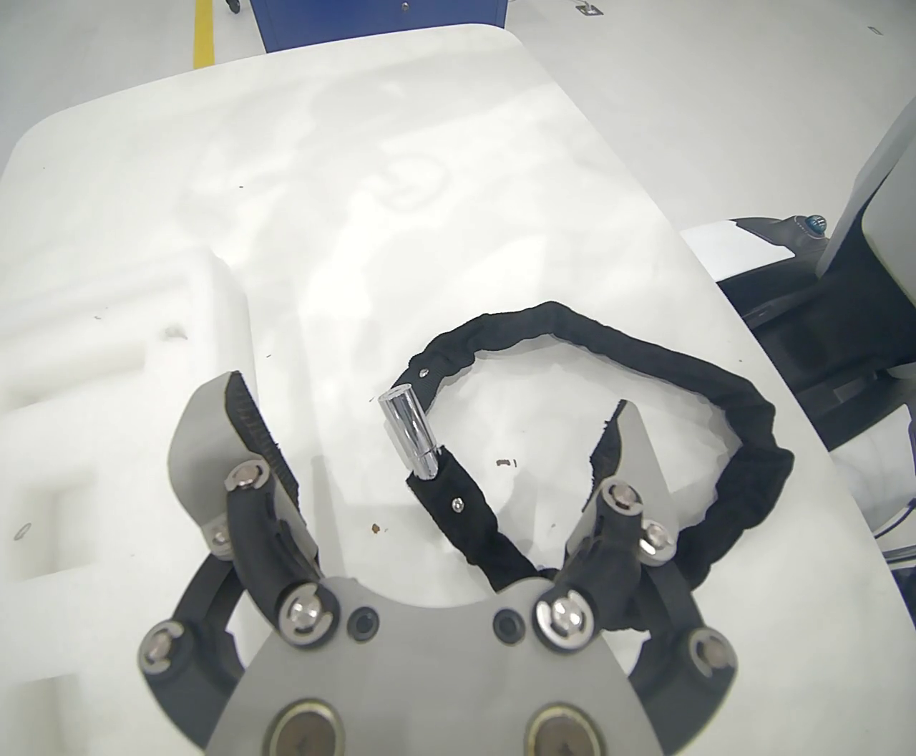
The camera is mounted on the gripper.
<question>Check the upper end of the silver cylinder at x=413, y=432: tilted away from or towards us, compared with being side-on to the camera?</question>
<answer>Towards</answer>
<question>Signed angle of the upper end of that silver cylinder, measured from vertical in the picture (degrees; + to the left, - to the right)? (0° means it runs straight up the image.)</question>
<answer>24</answer>
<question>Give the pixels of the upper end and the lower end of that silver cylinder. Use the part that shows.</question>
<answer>x=393, y=387 and x=433, y=478</answer>
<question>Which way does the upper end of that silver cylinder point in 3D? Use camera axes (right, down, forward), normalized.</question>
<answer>[-0.36, -0.91, -0.20]</answer>
